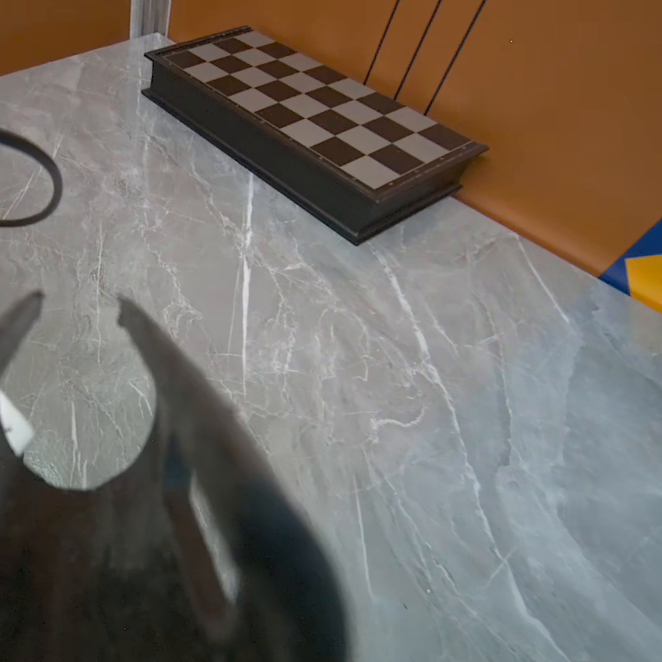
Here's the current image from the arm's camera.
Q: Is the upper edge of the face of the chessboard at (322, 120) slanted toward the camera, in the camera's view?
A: No.
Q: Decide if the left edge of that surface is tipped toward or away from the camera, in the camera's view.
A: Toward the camera.
